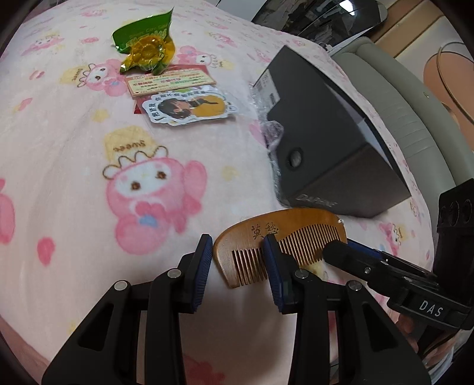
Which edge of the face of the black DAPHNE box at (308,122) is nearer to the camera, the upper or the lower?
the lower edge

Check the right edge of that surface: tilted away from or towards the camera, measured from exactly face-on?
towards the camera

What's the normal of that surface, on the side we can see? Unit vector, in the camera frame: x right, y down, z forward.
x=-0.86, y=-0.16, z=-0.49

